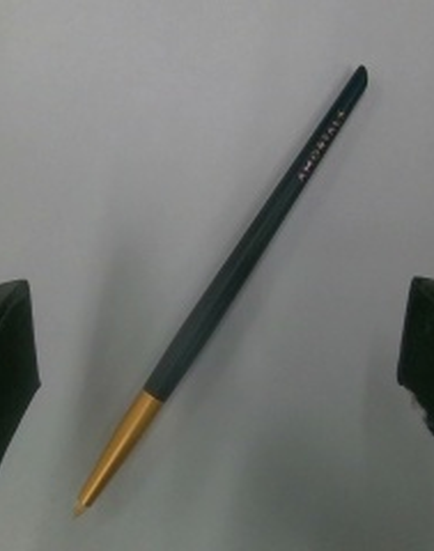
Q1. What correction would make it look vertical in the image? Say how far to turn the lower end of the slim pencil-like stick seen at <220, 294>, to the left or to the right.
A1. Turn it right by 33 degrees

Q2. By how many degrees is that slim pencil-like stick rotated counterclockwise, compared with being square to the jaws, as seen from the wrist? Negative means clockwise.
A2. -35

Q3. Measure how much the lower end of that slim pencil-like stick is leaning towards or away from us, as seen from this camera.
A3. Towards by 4 degrees

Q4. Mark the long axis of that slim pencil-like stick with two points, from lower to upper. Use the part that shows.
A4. <77, 513> and <365, 68>

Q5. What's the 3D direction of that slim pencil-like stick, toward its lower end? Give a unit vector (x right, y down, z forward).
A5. x=-0.54, y=0.84, z=-0.08

